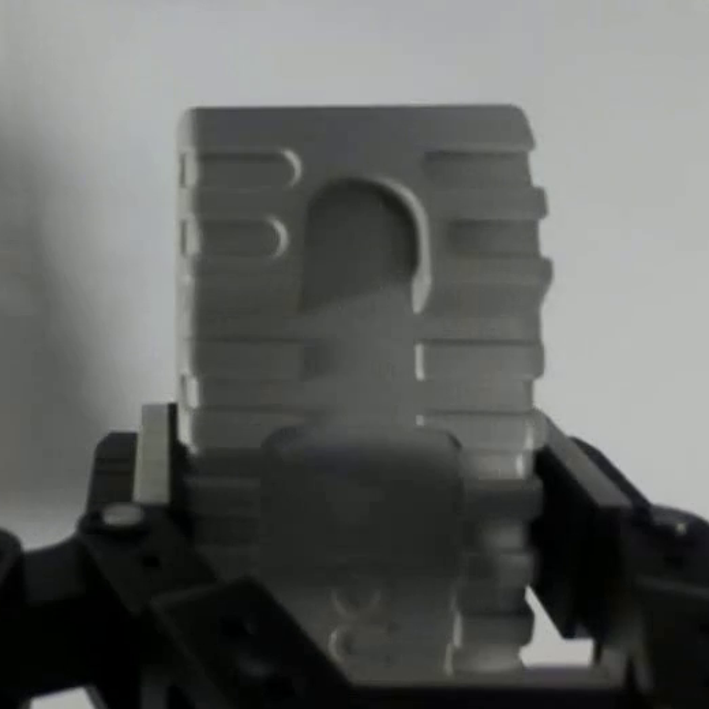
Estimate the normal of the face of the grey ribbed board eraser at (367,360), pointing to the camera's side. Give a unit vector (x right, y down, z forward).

(0.21, 0.06, -0.98)

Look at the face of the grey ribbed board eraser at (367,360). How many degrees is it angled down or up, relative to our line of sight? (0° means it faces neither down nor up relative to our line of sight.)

4 deg down

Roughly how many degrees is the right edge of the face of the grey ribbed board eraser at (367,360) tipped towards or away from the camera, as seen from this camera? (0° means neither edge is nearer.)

13 deg away from the camera

